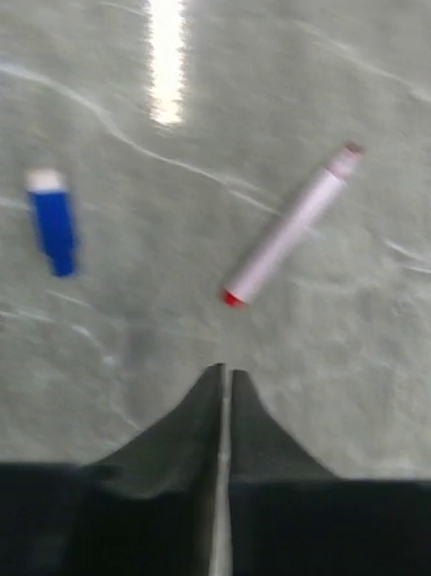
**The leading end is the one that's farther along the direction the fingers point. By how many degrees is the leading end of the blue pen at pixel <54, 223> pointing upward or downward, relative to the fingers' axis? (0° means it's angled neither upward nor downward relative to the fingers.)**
up by 70°

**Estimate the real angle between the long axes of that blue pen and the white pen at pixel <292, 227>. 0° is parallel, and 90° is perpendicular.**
46°

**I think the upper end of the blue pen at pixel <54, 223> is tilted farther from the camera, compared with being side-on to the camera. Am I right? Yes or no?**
no

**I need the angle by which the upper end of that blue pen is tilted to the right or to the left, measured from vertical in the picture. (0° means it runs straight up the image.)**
left by 13°

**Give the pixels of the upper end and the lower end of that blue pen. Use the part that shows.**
<42, 169> and <66, 275>

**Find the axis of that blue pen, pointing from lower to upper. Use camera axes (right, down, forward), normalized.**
(-0.06, -0.89, -0.45)

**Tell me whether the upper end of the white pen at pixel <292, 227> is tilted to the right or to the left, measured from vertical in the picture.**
right

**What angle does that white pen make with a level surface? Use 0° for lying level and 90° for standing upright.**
1°

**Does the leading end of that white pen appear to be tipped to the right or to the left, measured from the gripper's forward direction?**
right

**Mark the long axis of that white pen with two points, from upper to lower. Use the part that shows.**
<359, 146> and <229, 304>

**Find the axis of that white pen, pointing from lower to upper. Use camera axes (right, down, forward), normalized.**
(0.63, -0.77, -0.11)

